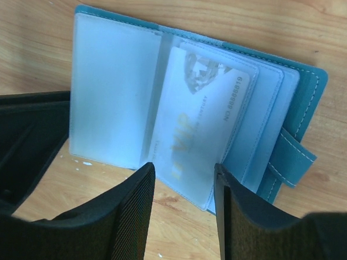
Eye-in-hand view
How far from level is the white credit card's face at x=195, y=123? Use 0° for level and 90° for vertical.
9°.
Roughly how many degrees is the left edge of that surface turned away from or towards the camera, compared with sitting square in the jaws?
Away by 26°.
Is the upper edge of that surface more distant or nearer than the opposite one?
Nearer.
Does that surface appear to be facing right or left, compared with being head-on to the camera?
Left.
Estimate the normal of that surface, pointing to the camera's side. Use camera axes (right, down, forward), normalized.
(-0.51, 0.22, -0.83)
